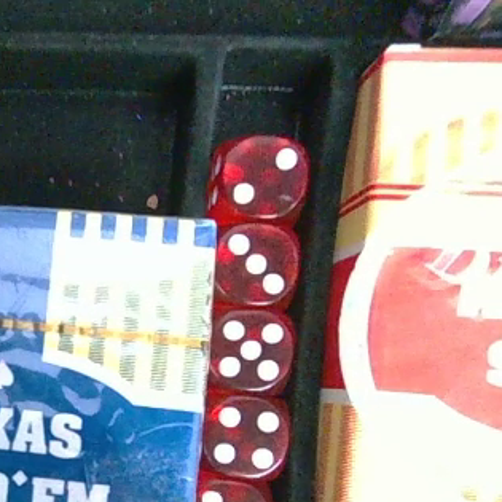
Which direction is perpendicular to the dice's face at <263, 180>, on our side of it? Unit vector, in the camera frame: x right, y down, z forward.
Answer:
[0.19, -0.14, -0.97]
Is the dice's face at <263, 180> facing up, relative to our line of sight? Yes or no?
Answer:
Yes
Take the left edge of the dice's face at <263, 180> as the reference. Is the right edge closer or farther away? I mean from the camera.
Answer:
Farther away
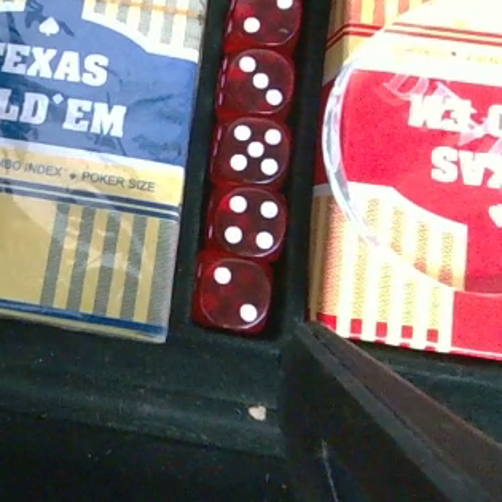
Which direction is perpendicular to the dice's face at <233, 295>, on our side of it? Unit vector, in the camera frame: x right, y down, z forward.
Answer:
[0.16, 0.03, -0.99]
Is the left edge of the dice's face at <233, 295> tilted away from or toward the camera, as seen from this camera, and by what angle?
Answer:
Toward by 7 degrees
